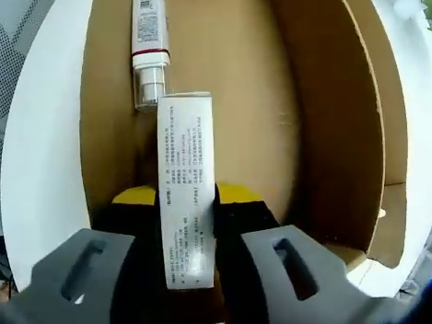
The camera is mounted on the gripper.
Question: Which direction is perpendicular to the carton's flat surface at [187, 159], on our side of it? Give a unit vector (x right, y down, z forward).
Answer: [0.19, 0.11, -0.98]

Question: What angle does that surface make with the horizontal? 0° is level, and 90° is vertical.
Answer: 3°.

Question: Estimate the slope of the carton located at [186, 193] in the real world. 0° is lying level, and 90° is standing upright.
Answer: 4°.

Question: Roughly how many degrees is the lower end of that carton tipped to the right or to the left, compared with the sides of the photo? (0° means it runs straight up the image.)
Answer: 3° right.

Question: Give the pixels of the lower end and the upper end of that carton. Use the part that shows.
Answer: [192, 289] and [181, 93]

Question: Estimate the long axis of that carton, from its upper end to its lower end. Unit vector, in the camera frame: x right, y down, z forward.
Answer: [0.07, 1.00, 0.06]

